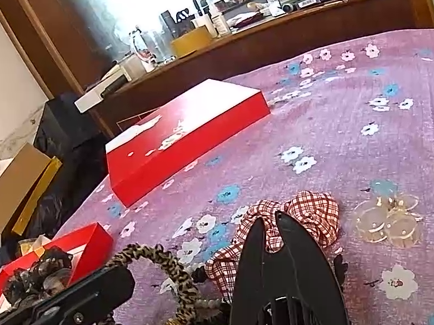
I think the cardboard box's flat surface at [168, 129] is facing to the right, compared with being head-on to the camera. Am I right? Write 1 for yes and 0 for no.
0
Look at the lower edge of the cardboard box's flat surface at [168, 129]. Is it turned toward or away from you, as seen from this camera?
toward
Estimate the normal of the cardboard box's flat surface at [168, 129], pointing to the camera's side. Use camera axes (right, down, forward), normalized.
[-0.45, -0.78, -0.43]
